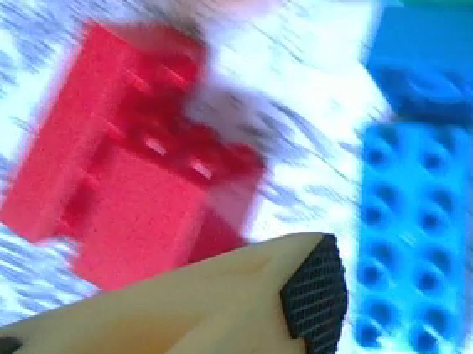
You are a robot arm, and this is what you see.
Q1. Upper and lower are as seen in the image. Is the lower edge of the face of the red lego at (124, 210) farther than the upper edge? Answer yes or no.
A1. yes

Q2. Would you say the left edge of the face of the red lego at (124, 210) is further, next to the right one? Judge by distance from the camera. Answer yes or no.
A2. yes

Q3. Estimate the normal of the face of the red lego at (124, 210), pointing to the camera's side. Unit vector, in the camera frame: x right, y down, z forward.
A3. (-0.55, 0.15, -0.82)

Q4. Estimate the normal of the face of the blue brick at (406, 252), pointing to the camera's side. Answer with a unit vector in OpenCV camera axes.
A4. (-0.51, 0.14, -0.85)

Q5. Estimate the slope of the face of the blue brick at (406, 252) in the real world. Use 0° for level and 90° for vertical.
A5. 4 degrees

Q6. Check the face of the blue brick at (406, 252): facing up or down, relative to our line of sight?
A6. down

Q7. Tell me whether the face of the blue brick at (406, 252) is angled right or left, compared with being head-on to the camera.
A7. left

